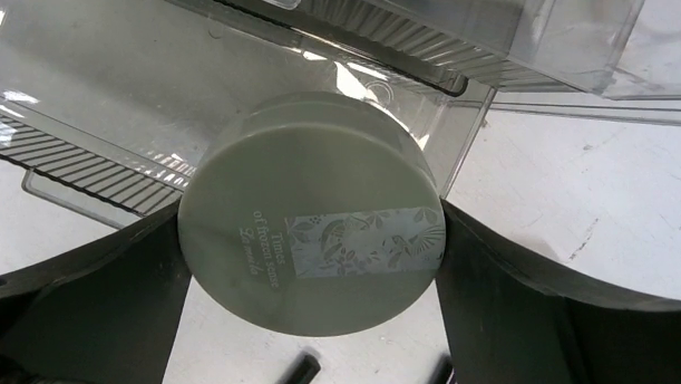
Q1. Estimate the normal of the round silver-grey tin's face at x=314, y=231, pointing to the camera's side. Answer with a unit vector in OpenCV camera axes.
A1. x=0.00, y=0.49, z=-0.87

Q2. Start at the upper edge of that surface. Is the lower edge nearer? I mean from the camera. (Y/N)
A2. N

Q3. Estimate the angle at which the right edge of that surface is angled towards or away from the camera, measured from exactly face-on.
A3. 3° towards

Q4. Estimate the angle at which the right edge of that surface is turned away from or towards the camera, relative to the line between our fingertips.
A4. 1° towards

